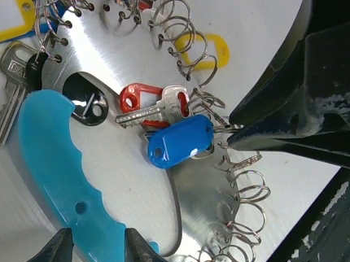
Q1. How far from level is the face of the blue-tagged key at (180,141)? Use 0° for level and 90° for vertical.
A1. 7°

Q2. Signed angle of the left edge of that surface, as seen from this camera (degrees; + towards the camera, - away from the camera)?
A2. 39

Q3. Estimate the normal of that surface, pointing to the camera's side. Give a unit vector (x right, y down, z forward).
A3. [0.62, -0.08, -0.78]

